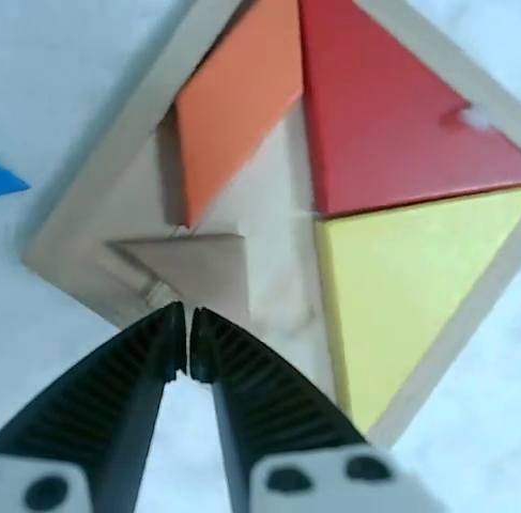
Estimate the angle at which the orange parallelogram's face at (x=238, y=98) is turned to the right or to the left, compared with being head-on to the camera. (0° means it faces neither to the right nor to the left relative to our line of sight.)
10° to the right
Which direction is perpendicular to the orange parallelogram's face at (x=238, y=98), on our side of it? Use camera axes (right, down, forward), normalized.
[0.22, 0.14, -0.97]
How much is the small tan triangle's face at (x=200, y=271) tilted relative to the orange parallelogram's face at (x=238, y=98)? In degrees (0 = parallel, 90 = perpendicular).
1°
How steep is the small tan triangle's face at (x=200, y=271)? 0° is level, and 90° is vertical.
2°
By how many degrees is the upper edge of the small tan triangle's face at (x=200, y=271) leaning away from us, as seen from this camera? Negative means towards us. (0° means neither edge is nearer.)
-9
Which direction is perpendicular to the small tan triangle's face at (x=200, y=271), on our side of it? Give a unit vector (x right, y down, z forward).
[0.20, 0.12, -0.97]
